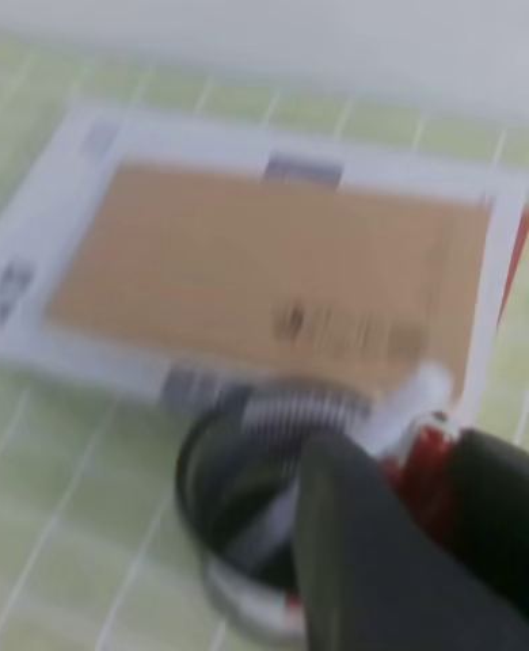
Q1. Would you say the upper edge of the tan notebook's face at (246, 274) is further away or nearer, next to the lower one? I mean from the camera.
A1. further away

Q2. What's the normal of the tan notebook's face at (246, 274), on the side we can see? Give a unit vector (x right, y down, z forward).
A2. x=0.04, y=-0.62, z=-0.79

